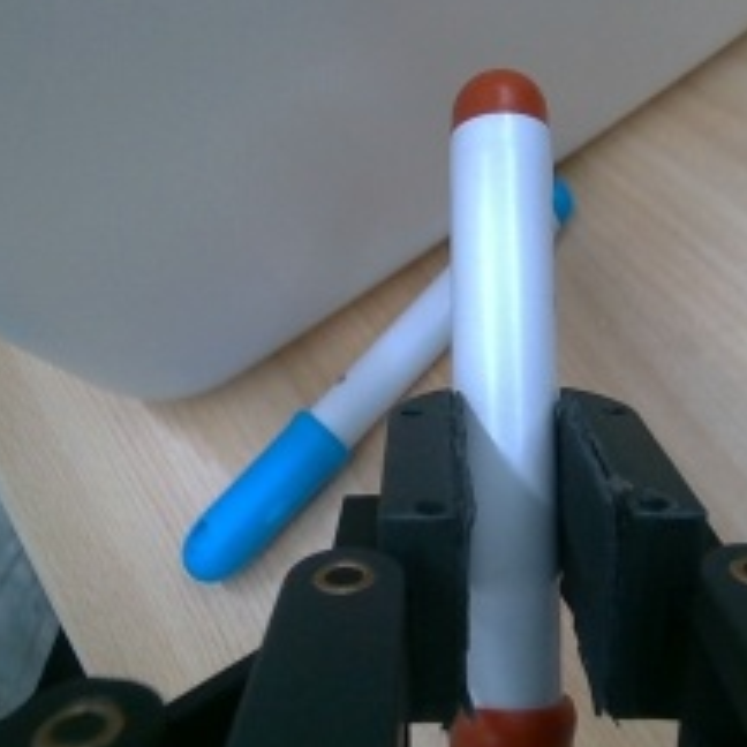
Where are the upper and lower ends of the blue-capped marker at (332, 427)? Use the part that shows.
(464, 286) and (192, 575)
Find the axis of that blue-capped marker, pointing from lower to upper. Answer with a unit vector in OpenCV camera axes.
[0.68, -0.72, 0.12]
